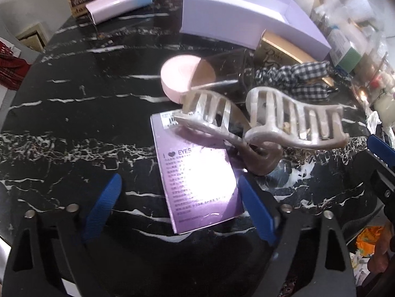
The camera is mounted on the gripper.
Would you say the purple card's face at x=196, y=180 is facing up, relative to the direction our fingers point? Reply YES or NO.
YES

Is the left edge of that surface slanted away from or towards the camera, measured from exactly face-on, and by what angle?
9 deg towards.

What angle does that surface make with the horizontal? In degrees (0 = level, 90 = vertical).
5 deg.

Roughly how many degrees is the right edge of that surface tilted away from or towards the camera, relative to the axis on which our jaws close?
2 deg away.

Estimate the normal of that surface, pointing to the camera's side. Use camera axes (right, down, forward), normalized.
x=0.16, y=-0.23, z=-0.96

